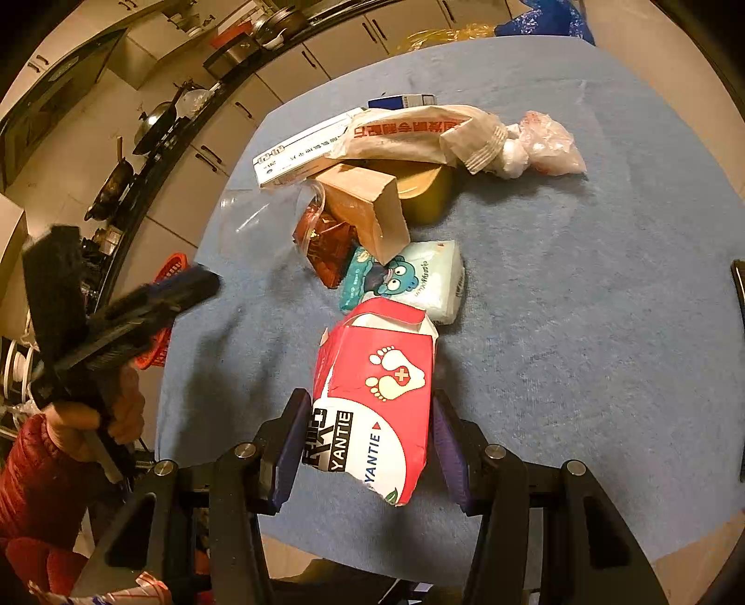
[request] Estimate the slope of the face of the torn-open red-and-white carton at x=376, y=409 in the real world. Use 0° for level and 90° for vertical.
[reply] 26°.
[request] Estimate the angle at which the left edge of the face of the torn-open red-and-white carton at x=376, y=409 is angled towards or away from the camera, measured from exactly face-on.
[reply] 1° towards the camera.
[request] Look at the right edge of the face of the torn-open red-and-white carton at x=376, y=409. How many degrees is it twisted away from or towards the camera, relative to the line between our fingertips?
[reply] 1° towards the camera.
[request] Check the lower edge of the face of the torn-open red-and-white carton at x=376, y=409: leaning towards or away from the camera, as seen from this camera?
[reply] Towards the camera.
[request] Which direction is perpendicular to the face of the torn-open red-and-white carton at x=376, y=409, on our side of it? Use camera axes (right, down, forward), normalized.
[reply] (0.00, -0.57, -0.82)
